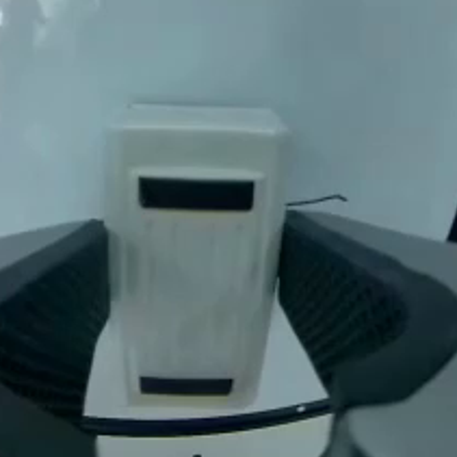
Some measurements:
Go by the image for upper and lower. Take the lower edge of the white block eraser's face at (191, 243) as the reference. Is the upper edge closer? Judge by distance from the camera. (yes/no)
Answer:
Yes
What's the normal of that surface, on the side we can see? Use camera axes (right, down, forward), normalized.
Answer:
x=0.14, y=0.46, z=-0.87
